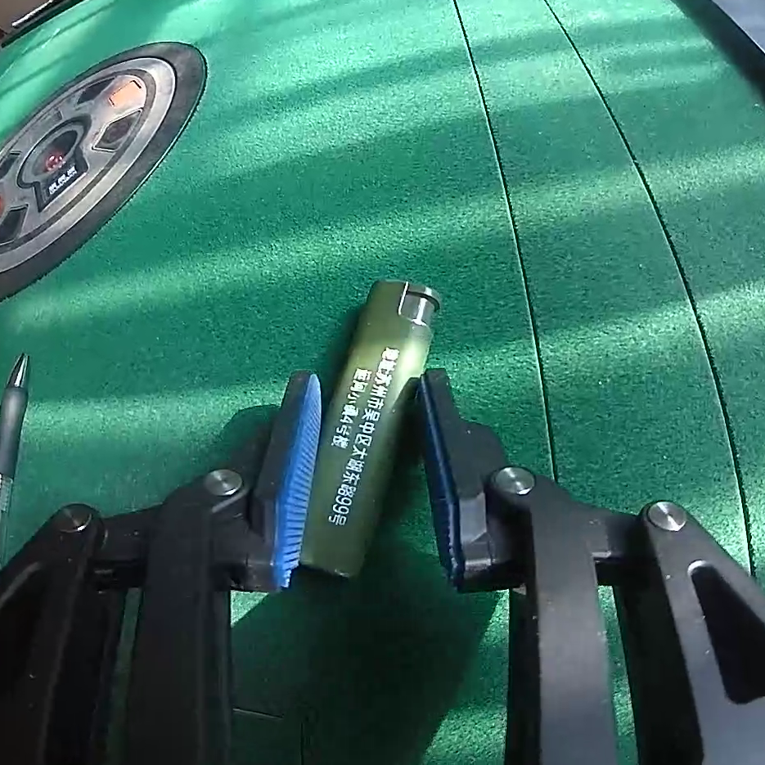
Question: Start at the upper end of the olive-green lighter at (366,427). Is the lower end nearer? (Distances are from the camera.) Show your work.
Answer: Ends: lower (327,572); upper (402,280)
Axis, upper to lower (right, down, forward): [-0.23, 0.93, -0.30]
Result: Yes.

